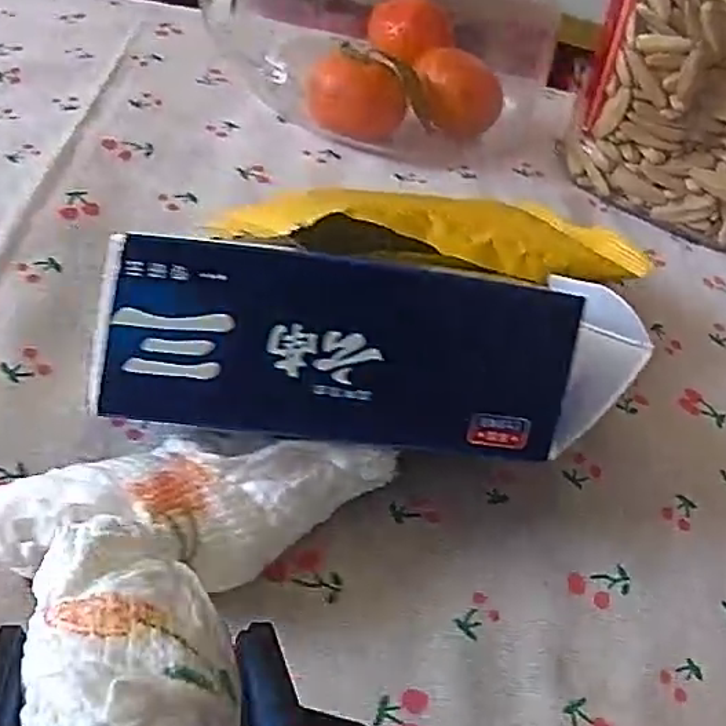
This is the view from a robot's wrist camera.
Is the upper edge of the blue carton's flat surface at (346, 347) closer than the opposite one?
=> yes
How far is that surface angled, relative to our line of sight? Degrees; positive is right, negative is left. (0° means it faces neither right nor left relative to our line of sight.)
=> 11
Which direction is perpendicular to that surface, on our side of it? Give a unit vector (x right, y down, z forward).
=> [0.21, 0.29, -0.94]
